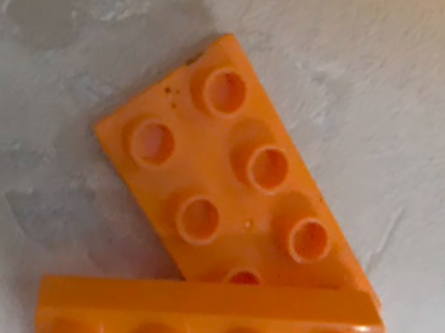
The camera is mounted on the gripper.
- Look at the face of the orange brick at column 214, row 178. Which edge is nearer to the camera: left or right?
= the left edge
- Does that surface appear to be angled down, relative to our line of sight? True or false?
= true
